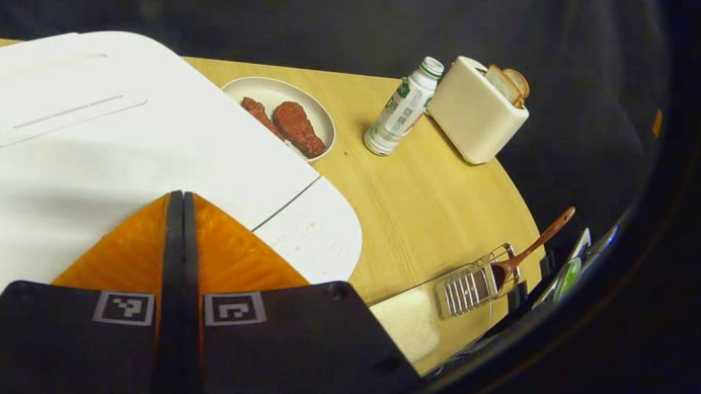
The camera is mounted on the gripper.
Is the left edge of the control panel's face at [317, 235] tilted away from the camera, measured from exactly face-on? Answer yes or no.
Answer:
No.
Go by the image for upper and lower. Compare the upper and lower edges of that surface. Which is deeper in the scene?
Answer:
The upper edge.
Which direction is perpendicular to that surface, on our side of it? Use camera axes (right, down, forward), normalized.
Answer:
(0.42, -0.51, -0.75)
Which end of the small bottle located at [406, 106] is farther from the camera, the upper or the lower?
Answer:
The lower end.
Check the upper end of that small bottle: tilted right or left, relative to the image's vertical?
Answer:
Right.
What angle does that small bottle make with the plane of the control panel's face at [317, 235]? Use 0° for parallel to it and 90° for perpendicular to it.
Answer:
78 degrees.
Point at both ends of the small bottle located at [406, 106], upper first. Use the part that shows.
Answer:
[436, 59] and [371, 151]
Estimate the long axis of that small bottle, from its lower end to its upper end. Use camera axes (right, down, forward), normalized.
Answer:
(0.55, -0.59, -0.60)
